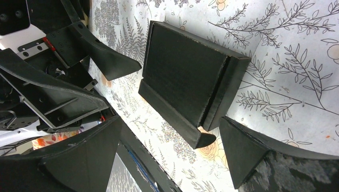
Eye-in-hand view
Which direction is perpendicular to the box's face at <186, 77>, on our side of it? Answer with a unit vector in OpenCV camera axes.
(-0.77, 0.13, -0.63)
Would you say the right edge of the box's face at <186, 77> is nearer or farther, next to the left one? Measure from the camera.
nearer
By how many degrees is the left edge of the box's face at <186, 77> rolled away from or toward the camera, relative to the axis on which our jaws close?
49 degrees away from the camera
